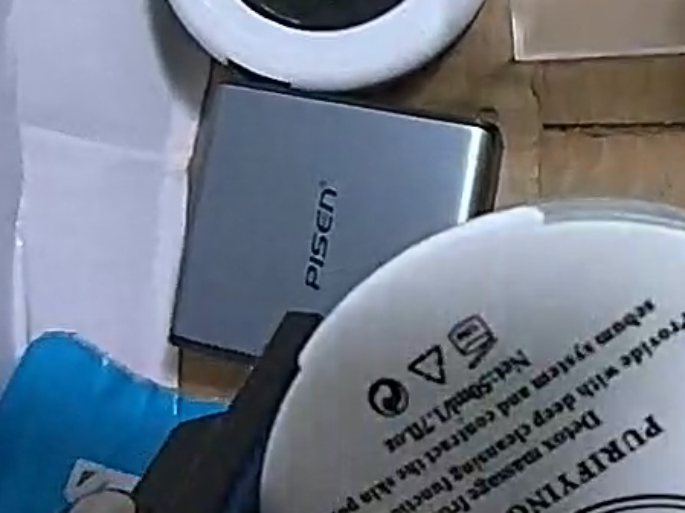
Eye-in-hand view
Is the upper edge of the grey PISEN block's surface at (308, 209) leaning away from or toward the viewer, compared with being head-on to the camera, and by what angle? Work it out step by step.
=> Normal (right, down, forward): x=-0.24, y=-0.02, z=-0.97
Result: 4 deg away
